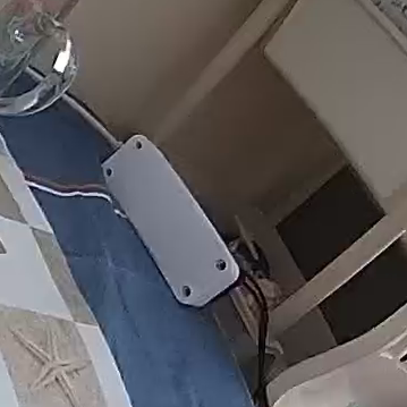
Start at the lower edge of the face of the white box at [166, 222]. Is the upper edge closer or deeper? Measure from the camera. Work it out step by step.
Normal (right, down, forward): x=-0.17, y=-0.28, z=-0.95
Result: deeper
